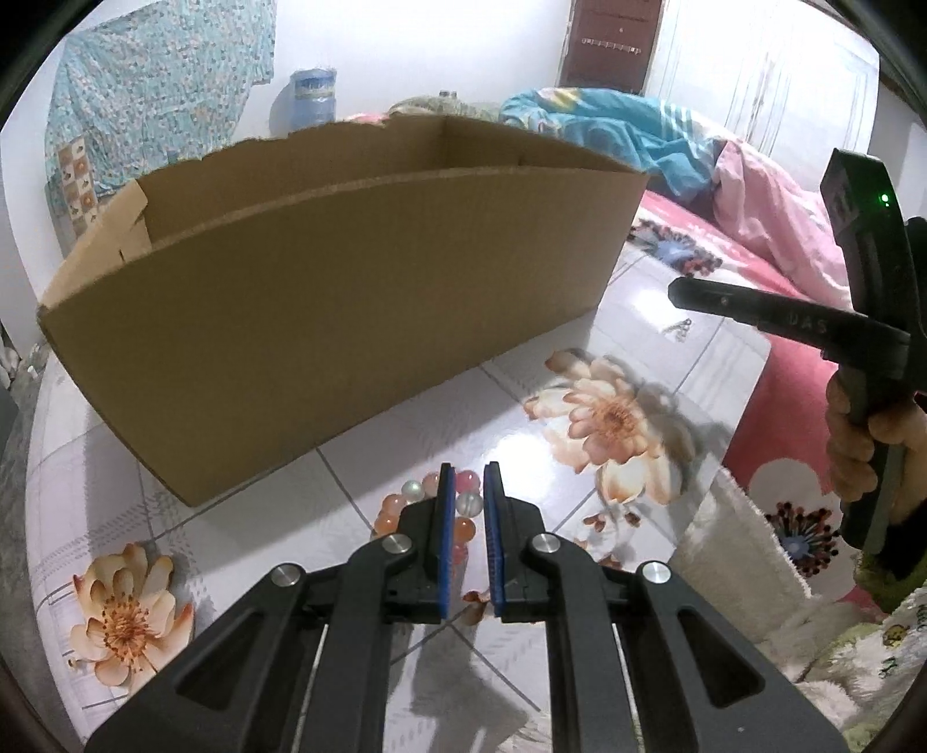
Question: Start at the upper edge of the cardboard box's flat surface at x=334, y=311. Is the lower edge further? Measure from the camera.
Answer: yes

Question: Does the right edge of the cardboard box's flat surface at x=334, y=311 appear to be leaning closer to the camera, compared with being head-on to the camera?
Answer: no

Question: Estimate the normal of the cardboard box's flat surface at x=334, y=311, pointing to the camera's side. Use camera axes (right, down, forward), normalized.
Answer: (0.60, 0.66, -0.46)

